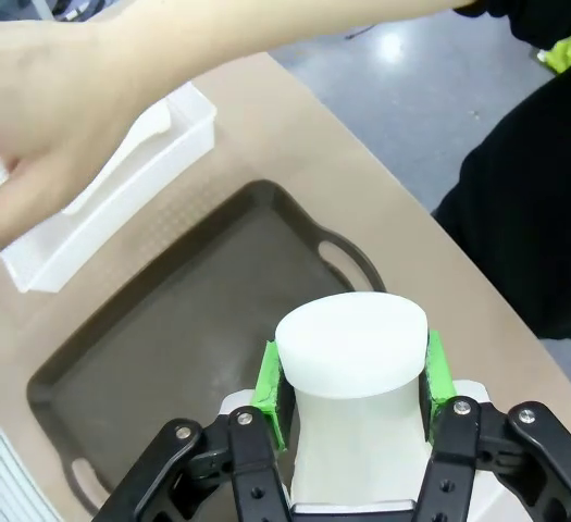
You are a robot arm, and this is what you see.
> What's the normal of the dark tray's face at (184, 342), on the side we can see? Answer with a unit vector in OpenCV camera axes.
(0.00, -0.24, -0.97)
